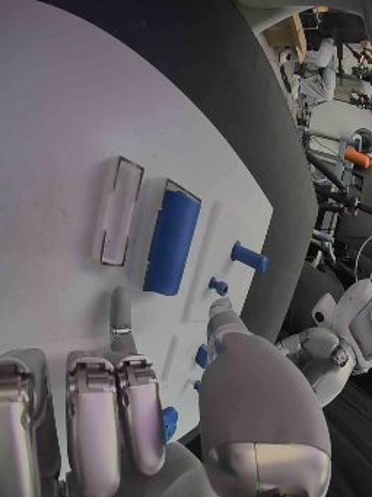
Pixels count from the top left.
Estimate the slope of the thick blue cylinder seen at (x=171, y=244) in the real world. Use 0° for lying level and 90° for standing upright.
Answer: 4°
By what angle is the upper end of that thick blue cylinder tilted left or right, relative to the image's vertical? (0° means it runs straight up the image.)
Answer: Right by 15°
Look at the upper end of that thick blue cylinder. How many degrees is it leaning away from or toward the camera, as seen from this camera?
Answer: Toward by 6°
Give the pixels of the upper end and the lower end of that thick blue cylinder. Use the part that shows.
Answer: (x=184, y=193) and (x=158, y=294)
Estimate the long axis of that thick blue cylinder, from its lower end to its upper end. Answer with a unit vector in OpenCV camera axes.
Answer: x=0.32, y=-0.94, z=-0.09
